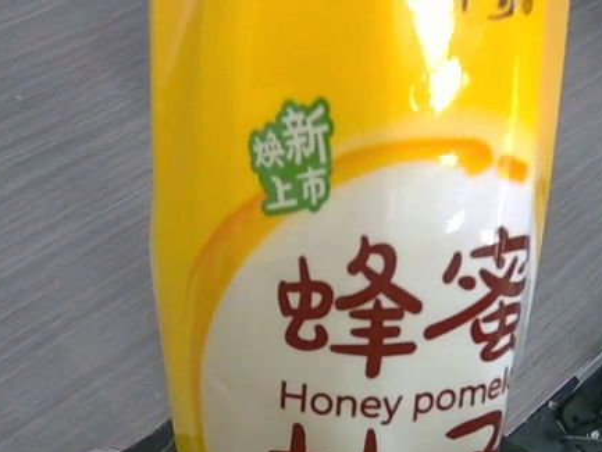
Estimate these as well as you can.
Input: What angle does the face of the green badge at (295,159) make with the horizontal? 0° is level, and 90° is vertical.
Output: 38°.
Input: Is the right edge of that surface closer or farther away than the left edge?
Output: Closer.
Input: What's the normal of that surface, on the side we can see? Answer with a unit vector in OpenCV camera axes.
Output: (-0.28, 0.07, -0.96)
